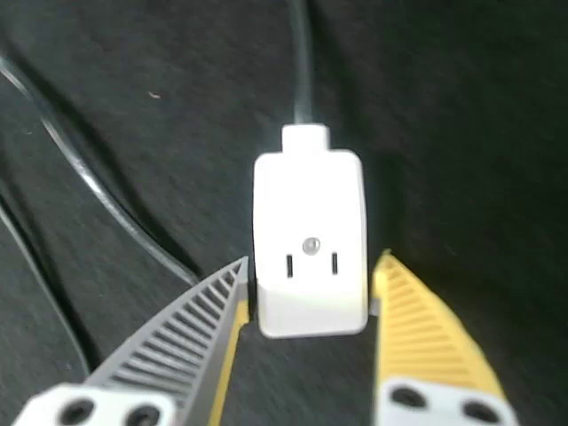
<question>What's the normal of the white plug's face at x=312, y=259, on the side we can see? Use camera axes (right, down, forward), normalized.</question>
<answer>x=-0.07, y=0.12, z=-0.99</answer>
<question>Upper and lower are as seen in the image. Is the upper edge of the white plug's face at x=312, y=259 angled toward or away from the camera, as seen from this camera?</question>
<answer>Toward</answer>
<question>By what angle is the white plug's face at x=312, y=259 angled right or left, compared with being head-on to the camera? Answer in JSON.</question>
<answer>{"direction": "none", "degrees": 0}</answer>
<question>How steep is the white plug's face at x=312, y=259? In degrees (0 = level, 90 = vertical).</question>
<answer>11 degrees</answer>
